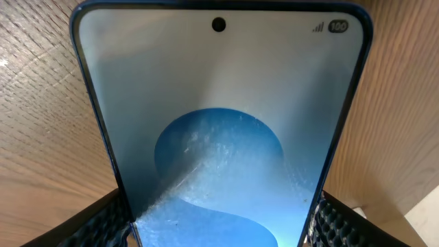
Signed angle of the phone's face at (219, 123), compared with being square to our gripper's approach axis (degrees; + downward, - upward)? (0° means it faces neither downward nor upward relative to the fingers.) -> 1
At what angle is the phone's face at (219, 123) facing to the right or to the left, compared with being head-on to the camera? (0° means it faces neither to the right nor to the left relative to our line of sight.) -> to the left by 3°
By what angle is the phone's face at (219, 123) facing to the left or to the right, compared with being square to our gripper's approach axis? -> to the left by 2°
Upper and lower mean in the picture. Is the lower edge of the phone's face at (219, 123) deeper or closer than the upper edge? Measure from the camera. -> deeper
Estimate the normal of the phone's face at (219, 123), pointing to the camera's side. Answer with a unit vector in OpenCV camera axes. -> x=-0.05, y=0.45, z=-0.89
